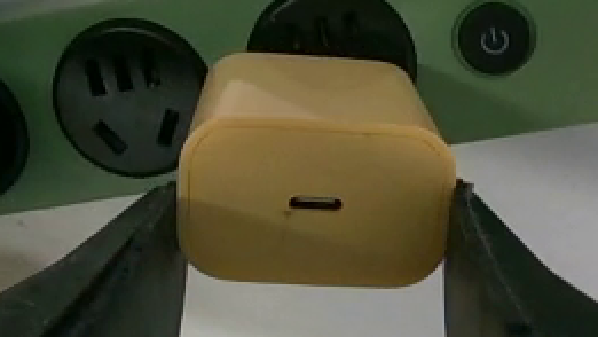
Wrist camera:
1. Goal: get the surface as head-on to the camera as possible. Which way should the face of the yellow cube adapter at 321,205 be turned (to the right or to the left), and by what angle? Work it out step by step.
Normal (right, down, forward): x=-0.02, y=0.39, z=-0.92
Result: 0 degrees
